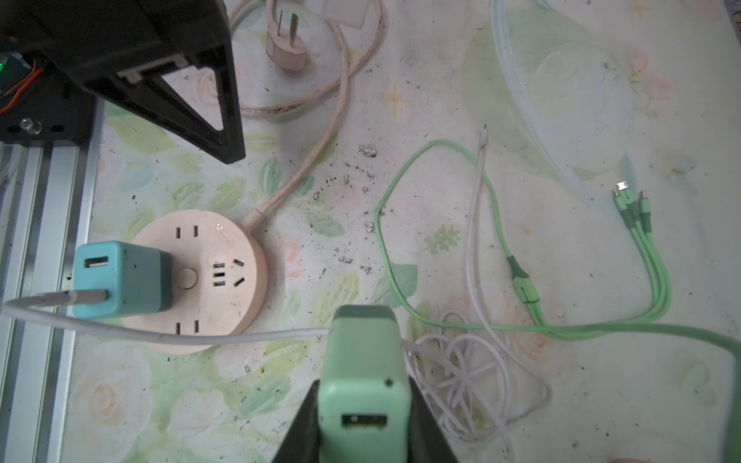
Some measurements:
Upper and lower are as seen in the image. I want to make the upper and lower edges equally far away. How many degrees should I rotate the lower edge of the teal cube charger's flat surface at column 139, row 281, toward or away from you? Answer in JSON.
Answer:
{"turn": "away", "degrees": 6}
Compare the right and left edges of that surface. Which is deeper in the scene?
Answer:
the right edge
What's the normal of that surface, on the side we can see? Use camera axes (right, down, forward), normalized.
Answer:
[0.99, -0.09, 0.08]
